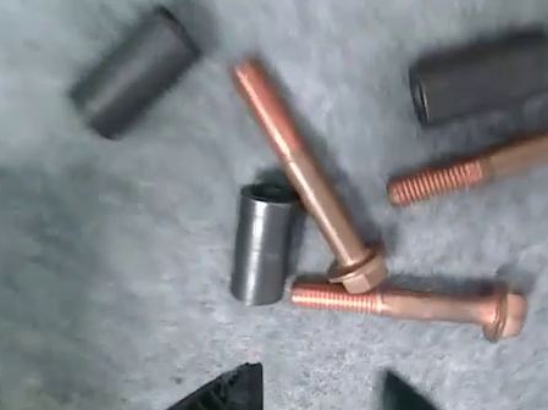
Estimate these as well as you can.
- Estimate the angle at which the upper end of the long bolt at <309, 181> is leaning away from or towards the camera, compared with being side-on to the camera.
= towards the camera by 8°
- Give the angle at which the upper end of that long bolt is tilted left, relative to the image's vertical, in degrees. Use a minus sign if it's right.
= 30
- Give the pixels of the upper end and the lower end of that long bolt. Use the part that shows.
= <242, 62> and <370, 289>
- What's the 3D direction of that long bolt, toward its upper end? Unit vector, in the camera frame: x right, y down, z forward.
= (-0.51, -0.85, -0.13)
